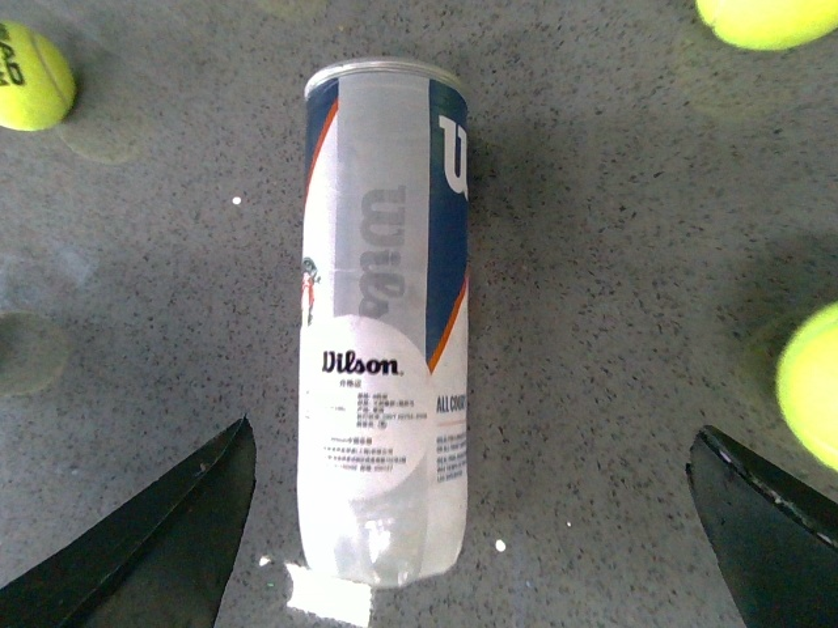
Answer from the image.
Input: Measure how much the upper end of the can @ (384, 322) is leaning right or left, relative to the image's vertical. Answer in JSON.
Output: {"direction": "none", "degrees": 0}
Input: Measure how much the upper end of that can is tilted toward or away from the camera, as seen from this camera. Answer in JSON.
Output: {"direction": "away", "degrees": 4}
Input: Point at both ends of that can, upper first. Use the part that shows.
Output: (386, 59) and (383, 586)
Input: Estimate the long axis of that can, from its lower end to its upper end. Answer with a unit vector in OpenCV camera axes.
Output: (0.00, -1.00, 0.08)
